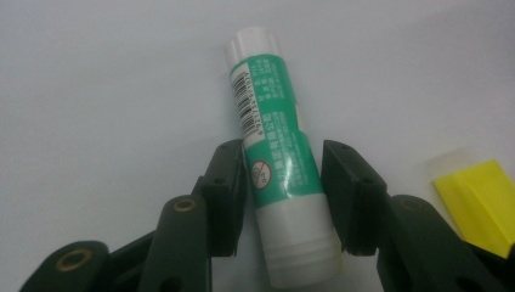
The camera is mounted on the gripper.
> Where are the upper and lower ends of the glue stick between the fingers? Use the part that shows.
(247, 28) and (307, 285)
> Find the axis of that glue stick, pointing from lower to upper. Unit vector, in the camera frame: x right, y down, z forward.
x=-0.20, y=-0.94, z=0.27
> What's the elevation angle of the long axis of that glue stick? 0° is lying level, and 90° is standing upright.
3 degrees.
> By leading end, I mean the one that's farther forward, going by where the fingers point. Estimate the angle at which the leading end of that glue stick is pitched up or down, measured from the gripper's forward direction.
56 degrees up.
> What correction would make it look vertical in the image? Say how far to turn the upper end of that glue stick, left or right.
Turn it 13 degrees right.
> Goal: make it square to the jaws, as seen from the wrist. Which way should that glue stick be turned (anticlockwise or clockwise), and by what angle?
Turn it 14 degrees clockwise.
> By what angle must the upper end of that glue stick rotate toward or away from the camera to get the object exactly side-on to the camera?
Turn it 16 degrees toward the camera.
